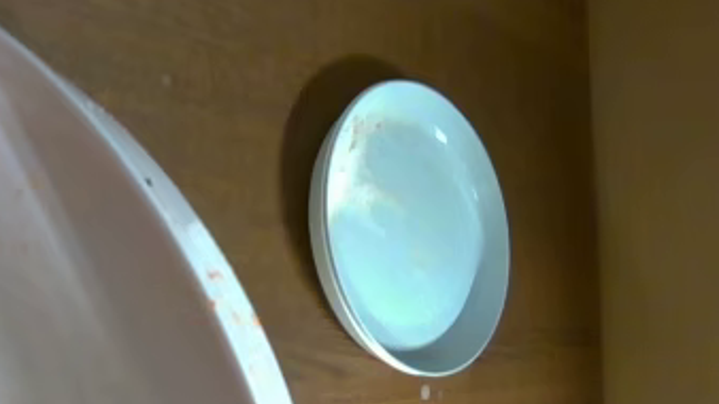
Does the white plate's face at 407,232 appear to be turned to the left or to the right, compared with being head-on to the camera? right
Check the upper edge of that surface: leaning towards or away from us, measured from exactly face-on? away
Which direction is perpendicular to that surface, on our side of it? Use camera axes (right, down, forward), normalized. (0.73, -0.17, -0.67)
